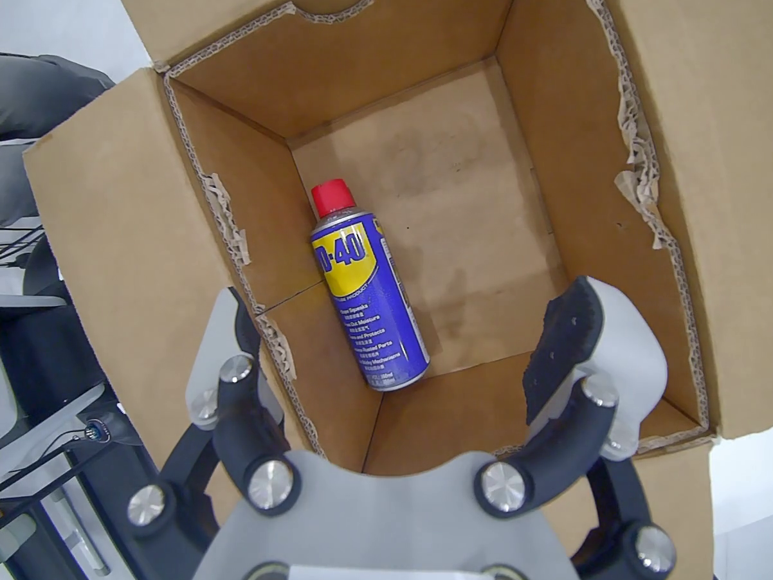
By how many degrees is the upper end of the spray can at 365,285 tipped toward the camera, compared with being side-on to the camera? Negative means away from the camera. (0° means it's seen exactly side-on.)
5
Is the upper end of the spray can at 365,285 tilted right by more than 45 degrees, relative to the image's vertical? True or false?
false
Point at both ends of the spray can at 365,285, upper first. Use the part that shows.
326,181 and 404,387
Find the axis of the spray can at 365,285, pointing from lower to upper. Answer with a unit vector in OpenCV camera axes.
x=-0.35, y=-0.93, z=-0.11
